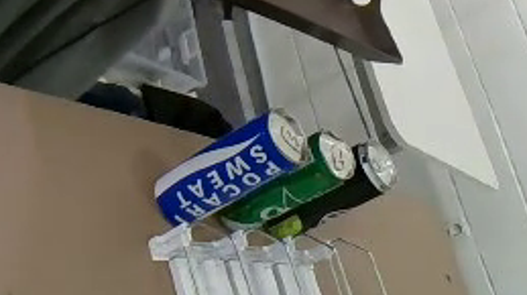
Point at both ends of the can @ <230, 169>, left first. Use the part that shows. <161, 212> and <299, 128>
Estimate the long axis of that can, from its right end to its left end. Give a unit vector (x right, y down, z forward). x=-0.78, y=0.45, z=0.43
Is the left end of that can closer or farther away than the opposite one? Farther away.
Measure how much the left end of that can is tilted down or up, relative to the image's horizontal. 31° down.
